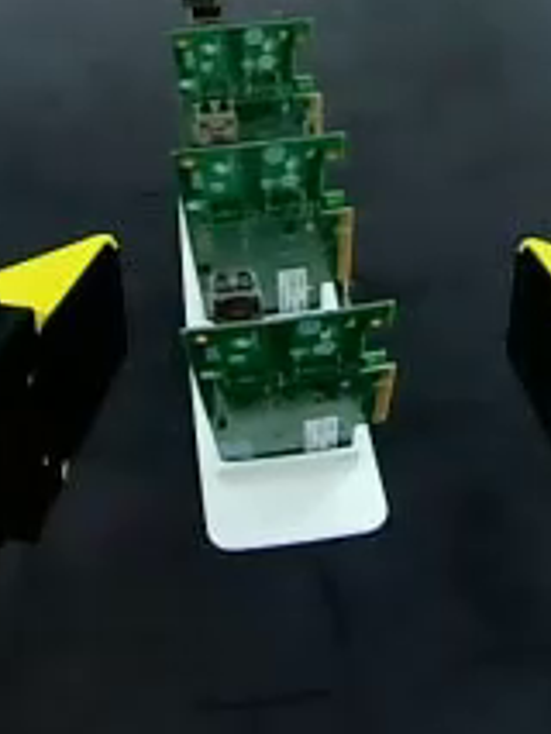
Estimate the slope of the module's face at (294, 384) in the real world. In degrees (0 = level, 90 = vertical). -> 90 degrees
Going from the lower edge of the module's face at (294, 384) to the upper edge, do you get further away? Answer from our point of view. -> no
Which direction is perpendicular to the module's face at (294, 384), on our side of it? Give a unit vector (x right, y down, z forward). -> x=0.16, y=0.87, z=-0.47
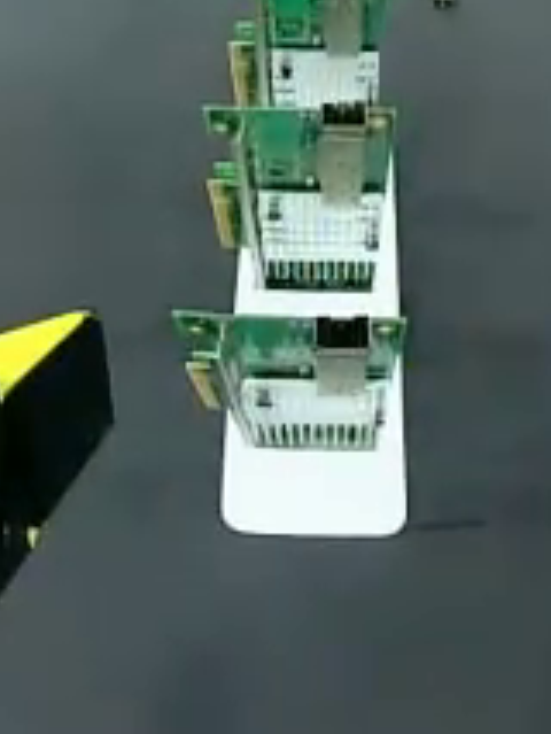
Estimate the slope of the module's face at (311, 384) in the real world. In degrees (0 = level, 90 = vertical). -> 85 degrees
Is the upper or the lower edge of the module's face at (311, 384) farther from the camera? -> the lower edge
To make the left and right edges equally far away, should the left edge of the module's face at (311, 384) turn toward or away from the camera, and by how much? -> turn it 2 degrees toward the camera
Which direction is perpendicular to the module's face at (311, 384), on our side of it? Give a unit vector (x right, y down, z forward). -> x=-0.04, y=0.91, z=-0.41
